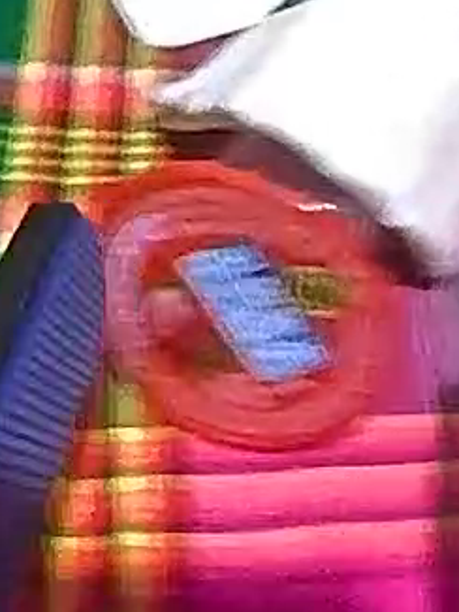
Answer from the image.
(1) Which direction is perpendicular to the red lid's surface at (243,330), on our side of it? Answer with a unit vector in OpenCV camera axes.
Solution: x=-0.22, y=0.54, z=-0.81
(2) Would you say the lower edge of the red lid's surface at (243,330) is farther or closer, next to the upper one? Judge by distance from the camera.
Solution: farther
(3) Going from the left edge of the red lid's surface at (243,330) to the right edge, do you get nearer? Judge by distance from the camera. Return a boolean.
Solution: true
